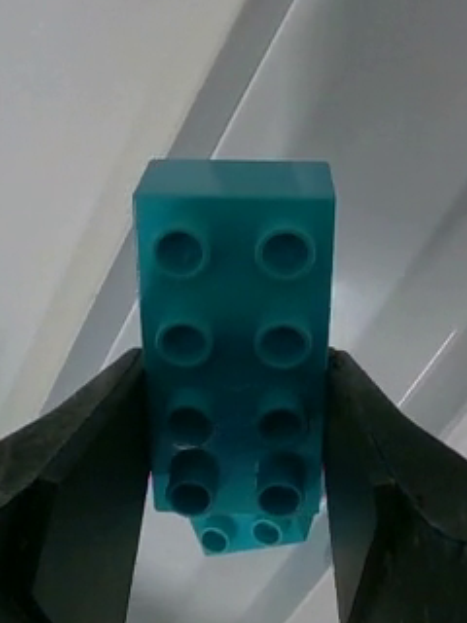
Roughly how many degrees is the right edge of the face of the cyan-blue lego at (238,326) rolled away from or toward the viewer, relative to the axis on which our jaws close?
0 degrees.
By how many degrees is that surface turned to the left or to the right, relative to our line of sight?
To the left by 2 degrees.
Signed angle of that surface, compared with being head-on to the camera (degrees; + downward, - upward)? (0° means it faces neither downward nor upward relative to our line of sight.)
29
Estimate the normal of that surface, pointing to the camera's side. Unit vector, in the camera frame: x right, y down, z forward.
(-0.04, 0.46, -0.89)
